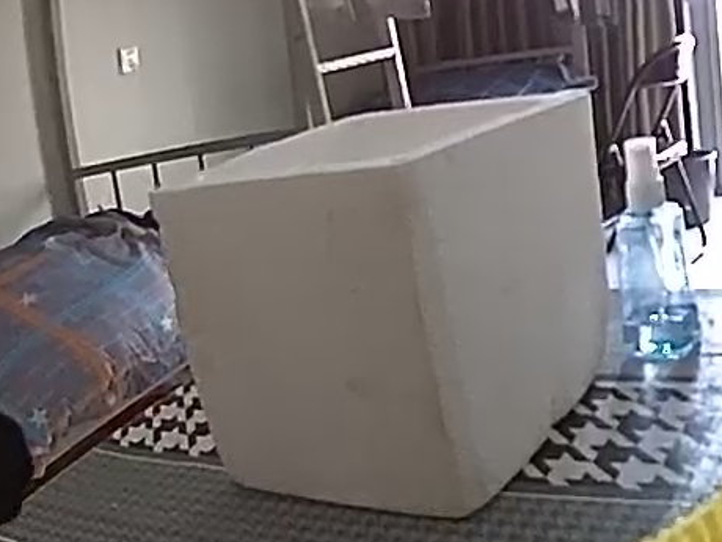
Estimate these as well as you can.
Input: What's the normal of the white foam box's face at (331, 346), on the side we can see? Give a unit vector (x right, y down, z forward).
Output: (-0.60, 0.32, -0.73)
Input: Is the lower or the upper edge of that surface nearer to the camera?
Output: the upper edge
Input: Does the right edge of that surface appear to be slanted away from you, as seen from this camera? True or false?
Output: false
